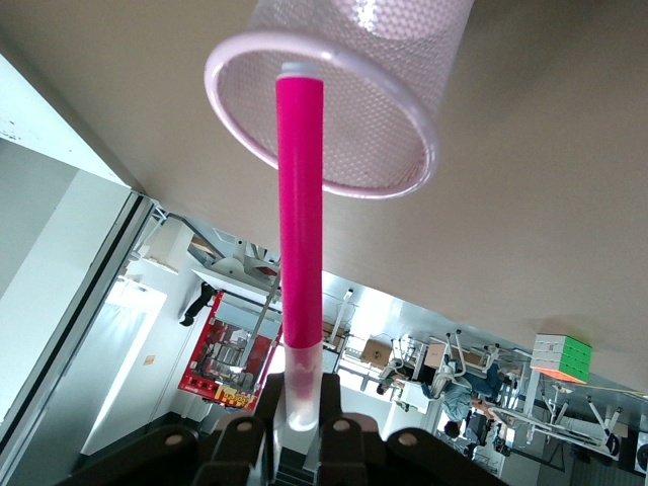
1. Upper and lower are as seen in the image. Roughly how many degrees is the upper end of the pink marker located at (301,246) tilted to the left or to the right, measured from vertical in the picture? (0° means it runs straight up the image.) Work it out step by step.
Ends: upper (296,63); lower (307,429)
Result: 2° left
